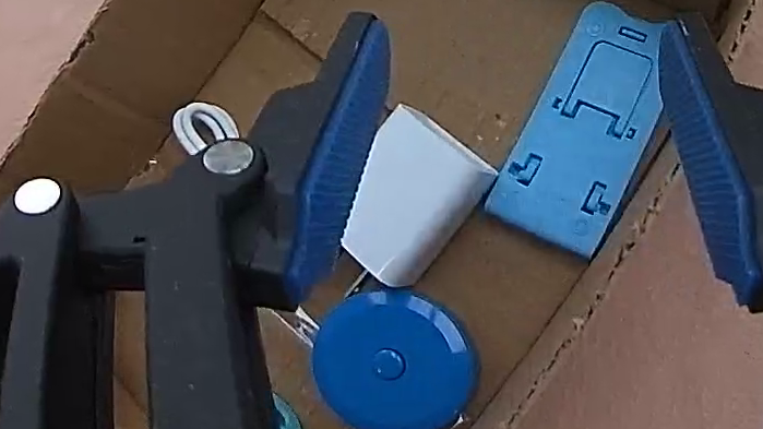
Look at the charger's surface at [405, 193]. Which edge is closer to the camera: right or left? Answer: right
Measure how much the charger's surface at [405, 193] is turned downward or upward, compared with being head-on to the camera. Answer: 3° up
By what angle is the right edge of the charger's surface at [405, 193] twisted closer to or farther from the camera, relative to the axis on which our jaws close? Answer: 13° closer
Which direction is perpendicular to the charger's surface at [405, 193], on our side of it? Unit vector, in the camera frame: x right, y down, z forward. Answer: (-0.41, -0.03, -0.91)
